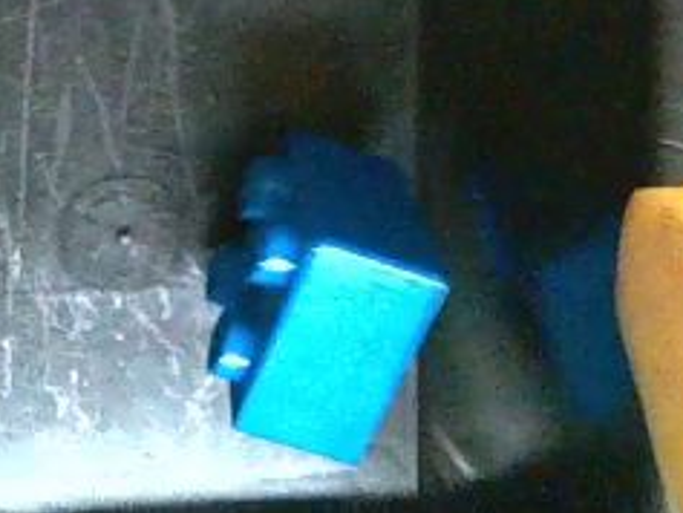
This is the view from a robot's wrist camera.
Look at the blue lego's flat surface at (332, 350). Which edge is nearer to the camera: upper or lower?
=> The upper edge.
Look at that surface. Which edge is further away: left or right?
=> The right edge.
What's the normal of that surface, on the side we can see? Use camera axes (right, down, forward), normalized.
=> x=0.16, y=0.50, z=-0.85
